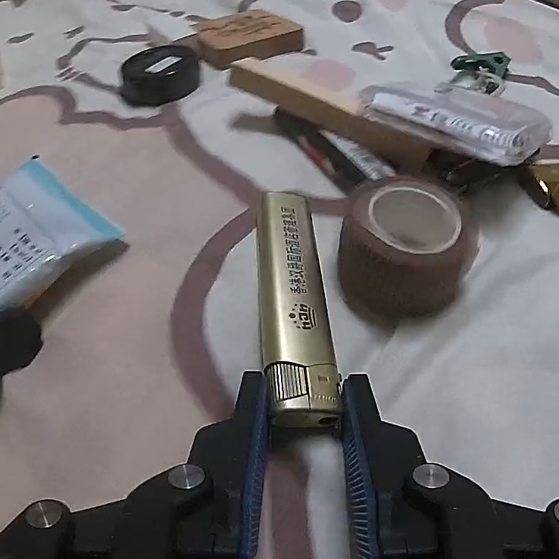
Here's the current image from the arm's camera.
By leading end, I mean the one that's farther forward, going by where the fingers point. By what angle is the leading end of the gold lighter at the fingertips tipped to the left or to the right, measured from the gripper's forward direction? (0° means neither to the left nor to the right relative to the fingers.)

Left by 7°

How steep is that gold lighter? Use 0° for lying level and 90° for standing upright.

0°

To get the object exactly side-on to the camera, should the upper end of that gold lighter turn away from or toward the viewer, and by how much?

Turn it toward the viewer by 41°

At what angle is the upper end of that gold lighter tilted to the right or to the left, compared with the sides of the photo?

Left by 6°

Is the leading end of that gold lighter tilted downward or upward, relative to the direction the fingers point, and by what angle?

Up by 33°

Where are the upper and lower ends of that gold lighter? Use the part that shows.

<281, 190> and <307, 430>

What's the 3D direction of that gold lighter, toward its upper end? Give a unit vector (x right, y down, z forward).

(-0.06, -0.75, 0.66)

